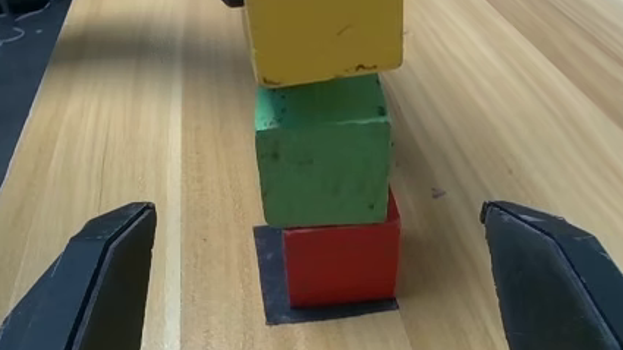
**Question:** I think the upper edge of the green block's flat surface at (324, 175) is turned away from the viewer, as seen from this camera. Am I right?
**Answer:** no

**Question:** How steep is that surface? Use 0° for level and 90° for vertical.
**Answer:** 88 degrees

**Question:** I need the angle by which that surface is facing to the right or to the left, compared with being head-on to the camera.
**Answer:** 7 degrees right

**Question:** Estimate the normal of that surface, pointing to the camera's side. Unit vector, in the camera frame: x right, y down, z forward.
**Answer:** x=0.08, y=0.59, z=-0.81

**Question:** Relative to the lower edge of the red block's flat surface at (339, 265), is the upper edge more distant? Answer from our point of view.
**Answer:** no

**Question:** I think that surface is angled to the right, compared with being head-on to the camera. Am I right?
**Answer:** yes

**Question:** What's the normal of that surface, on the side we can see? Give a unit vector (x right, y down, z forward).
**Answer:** x=0.12, y=0.58, z=-0.81

